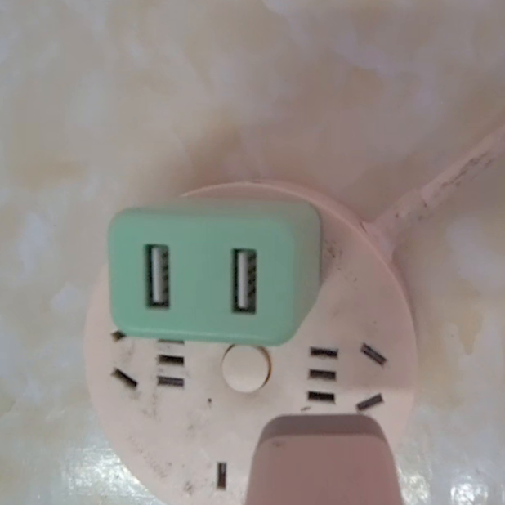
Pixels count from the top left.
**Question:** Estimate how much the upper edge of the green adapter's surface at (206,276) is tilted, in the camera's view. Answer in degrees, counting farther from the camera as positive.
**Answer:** -11

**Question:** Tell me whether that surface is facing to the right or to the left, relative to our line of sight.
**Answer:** Left

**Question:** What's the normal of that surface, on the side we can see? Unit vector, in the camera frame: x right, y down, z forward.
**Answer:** (-0.23, 0.14, -0.96)

